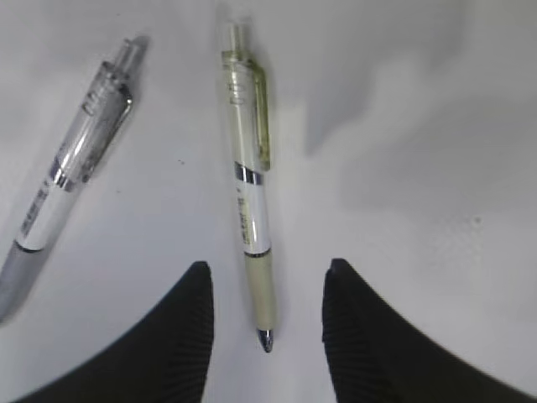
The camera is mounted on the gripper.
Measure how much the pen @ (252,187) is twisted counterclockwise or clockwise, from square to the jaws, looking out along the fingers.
CCW by 4 deg
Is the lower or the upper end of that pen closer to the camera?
upper
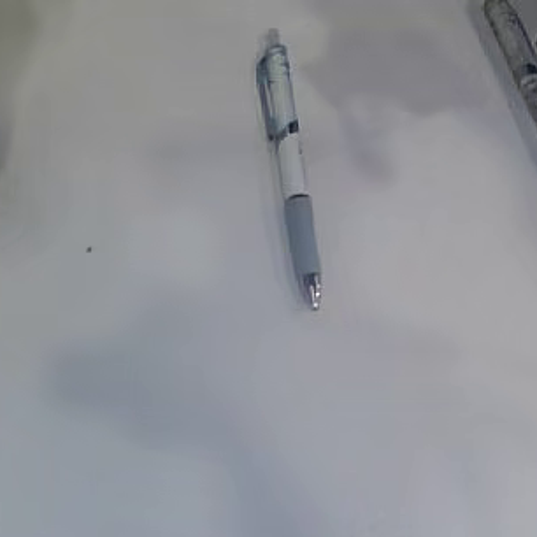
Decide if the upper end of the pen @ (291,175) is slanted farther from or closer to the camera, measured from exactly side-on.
farther
